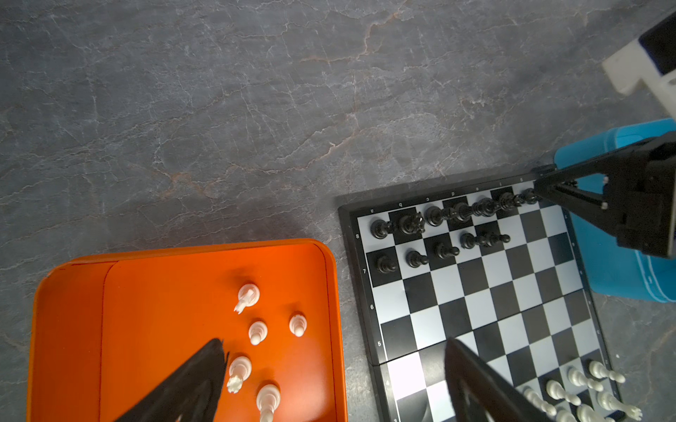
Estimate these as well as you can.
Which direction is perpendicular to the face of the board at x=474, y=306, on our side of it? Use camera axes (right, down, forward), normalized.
[0.22, -0.15, -0.96]
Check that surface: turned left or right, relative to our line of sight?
right
